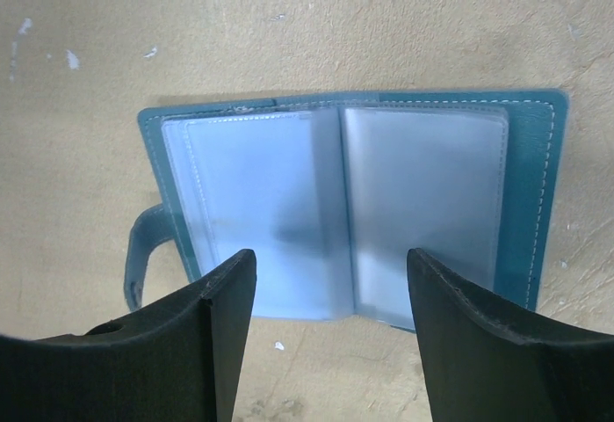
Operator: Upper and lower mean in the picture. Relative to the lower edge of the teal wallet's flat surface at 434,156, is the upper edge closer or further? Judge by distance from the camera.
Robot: closer
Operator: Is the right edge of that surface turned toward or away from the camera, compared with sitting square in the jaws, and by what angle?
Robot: toward the camera by 6 degrees
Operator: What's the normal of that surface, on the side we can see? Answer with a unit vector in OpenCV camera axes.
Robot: [-0.17, 0.38, -0.91]
